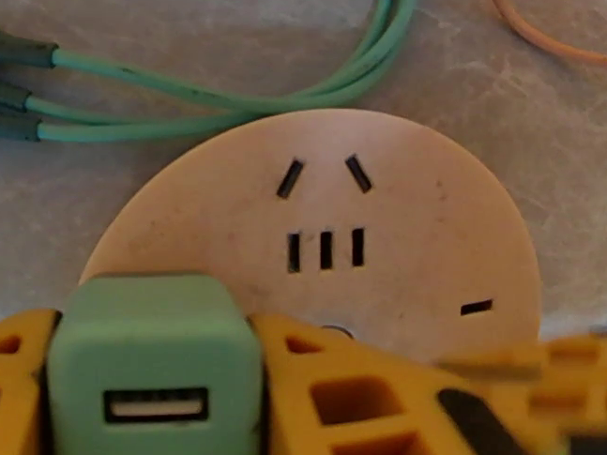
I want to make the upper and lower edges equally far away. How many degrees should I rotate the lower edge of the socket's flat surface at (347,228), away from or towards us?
Turn it 7 degrees towards us
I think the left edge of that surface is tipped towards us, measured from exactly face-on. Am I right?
Yes
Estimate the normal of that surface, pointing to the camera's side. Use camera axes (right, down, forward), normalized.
x=0.21, y=0.12, z=-0.97
